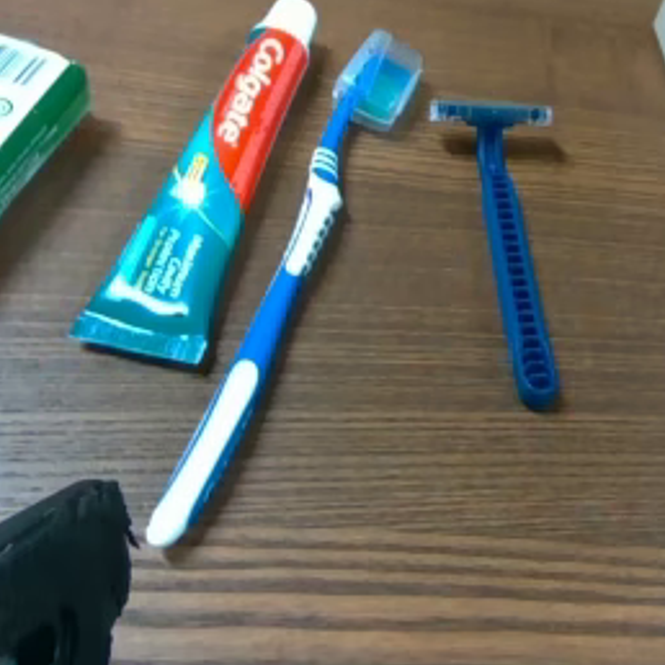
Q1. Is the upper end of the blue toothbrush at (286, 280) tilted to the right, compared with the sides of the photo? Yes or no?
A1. Yes.

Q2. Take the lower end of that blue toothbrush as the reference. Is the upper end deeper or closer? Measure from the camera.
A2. Deeper.

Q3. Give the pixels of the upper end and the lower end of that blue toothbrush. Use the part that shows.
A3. (391, 35) and (172, 551)

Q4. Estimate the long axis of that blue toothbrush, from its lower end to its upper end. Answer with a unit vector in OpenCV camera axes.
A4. x=0.28, y=-0.81, z=0.51

